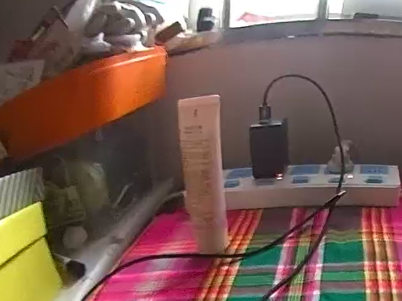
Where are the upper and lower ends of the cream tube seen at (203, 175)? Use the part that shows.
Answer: (200, 95) and (213, 255)
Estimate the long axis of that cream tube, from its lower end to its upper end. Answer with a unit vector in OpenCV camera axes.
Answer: [-0.13, -0.98, -0.16]
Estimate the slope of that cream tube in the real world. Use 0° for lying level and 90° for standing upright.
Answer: 84°.
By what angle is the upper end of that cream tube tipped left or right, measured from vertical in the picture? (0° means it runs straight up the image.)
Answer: Left by 5°.
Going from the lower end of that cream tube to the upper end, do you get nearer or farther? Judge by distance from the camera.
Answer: Nearer.
